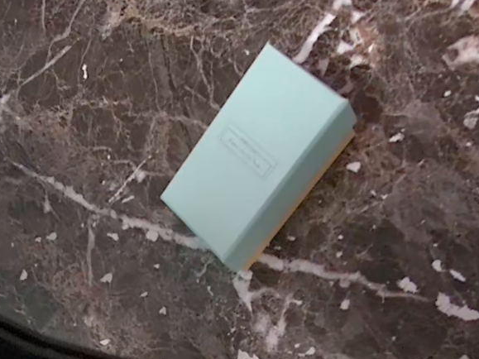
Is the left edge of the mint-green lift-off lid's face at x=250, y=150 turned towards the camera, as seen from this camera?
no
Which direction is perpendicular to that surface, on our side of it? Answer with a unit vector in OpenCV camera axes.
x=-0.43, y=-0.39, z=-0.82
